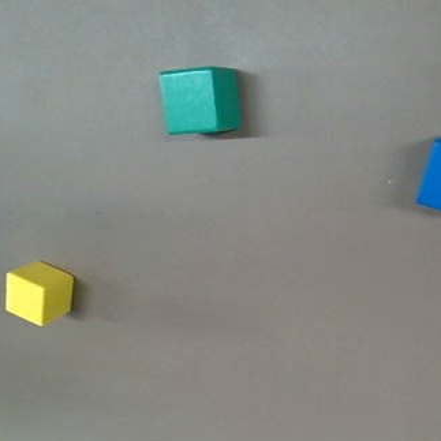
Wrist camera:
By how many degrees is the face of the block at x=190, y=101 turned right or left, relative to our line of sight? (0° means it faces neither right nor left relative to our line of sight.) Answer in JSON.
{"direction": "left", "degrees": 27}
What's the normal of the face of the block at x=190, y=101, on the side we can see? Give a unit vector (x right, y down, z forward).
x=-0.41, y=0.20, z=-0.89
